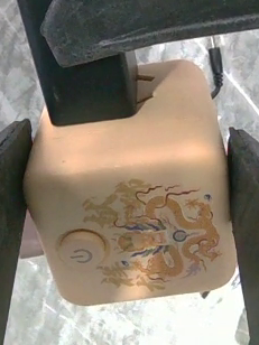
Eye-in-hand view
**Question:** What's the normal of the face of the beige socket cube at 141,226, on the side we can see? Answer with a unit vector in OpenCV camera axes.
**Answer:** [-0.04, 0.54, -0.84]

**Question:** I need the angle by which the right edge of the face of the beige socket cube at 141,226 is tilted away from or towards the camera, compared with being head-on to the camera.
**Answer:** Towards by 1 degree.

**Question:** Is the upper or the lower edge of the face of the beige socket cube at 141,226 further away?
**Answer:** Lower.

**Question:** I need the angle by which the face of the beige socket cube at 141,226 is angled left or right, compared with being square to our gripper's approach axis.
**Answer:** Right by 1 degree.

